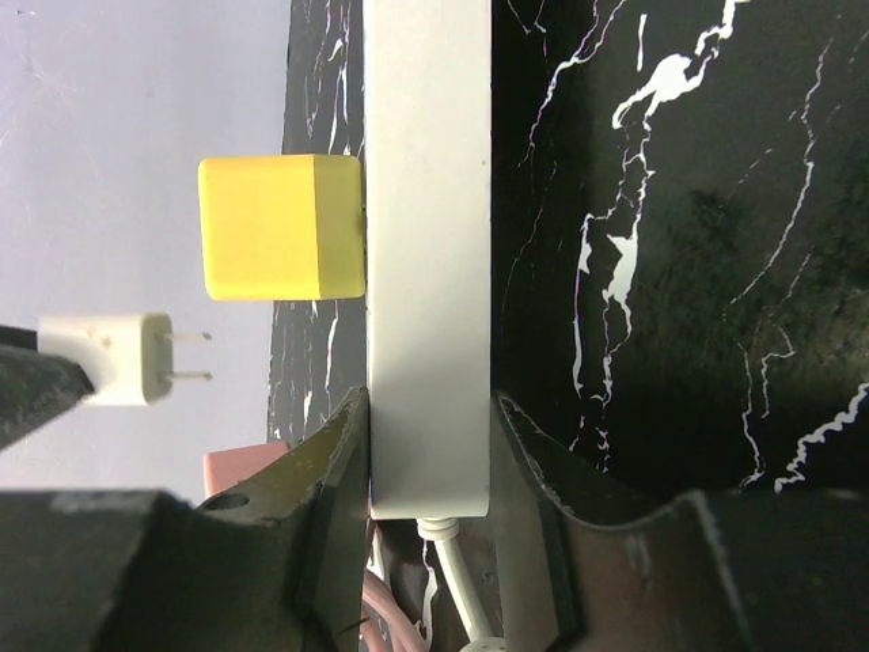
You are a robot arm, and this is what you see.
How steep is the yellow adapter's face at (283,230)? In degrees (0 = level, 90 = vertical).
64 degrees.
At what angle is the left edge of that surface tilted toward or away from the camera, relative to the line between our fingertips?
Toward the camera by 4 degrees.
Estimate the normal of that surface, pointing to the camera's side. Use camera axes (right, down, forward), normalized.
x=0.05, y=0.08, z=-1.00
